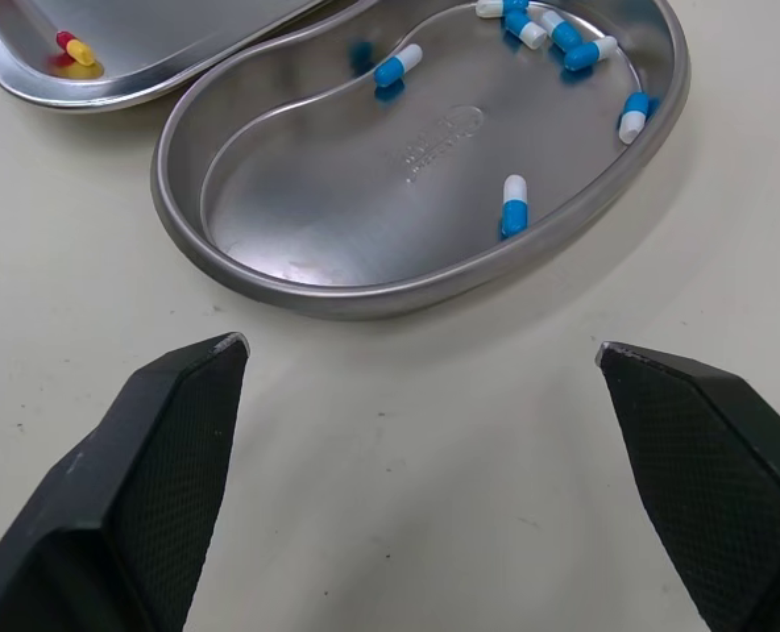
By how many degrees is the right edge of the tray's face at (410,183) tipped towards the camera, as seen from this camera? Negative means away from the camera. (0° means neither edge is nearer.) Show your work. Normal (right, down, forward): [-0.06, -0.44, -0.90]
Result: 2
